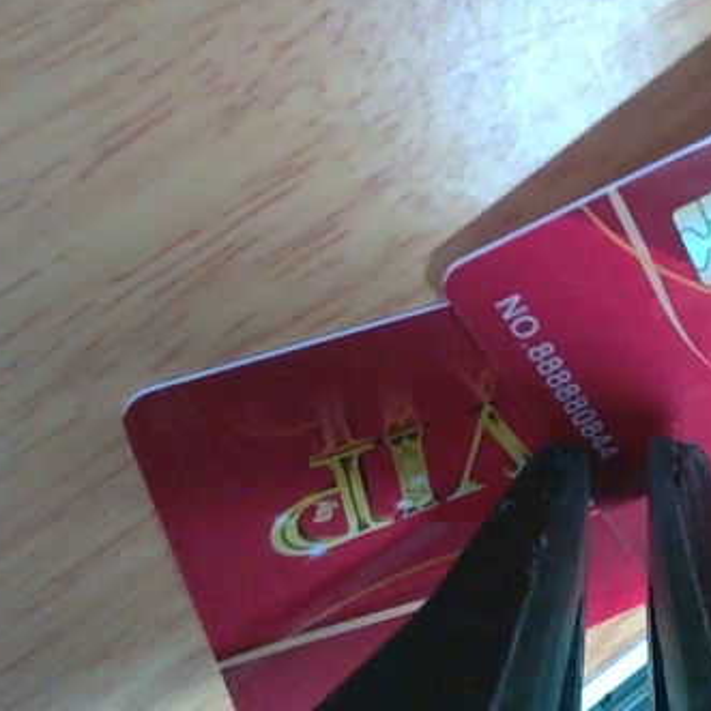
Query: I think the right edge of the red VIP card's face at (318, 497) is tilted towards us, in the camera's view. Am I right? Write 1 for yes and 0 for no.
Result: 0
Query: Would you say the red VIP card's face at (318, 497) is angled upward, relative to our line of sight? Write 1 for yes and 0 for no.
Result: 0
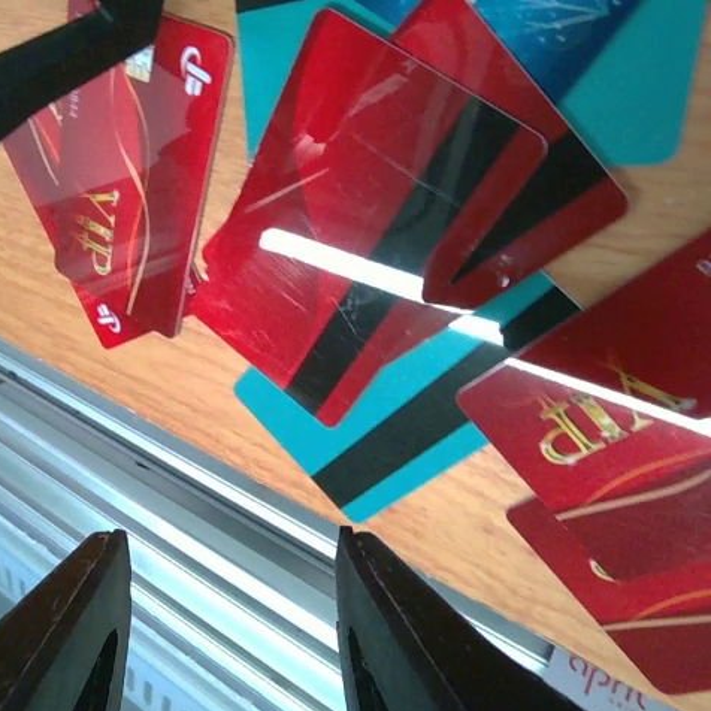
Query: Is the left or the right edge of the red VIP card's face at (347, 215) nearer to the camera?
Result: right
